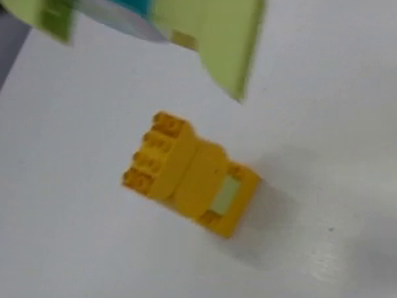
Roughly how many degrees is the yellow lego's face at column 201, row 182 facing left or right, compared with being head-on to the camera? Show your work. Normal (right, down, forward): (0.62, 0.25, -0.74)
Result: 41 deg right
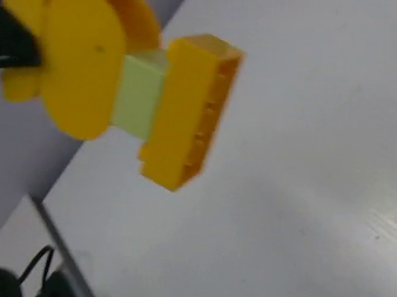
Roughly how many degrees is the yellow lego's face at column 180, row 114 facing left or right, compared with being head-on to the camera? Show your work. Normal (right, down, forward): (-0.37, 0.24, -0.90)
Result: 24 deg left
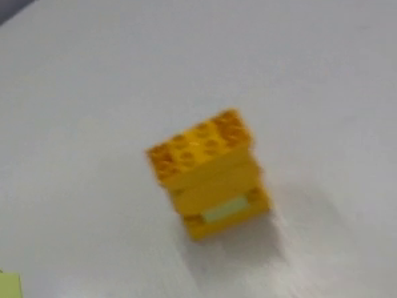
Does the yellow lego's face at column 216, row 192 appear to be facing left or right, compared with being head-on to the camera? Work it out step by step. Normal (right, down, forward): (0.36, 0.72, -0.60)
Result: right
